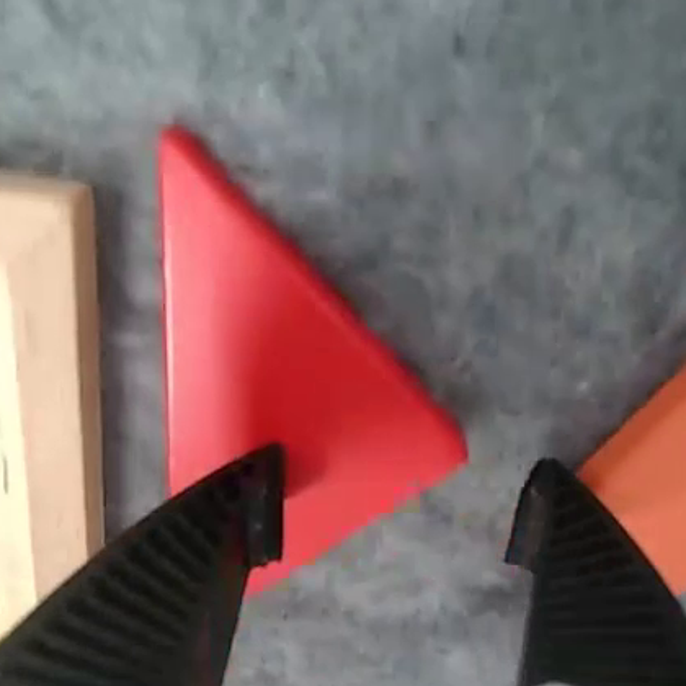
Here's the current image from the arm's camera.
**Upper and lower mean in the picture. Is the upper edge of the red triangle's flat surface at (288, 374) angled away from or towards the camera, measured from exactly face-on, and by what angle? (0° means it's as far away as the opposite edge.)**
Towards the camera by 32°

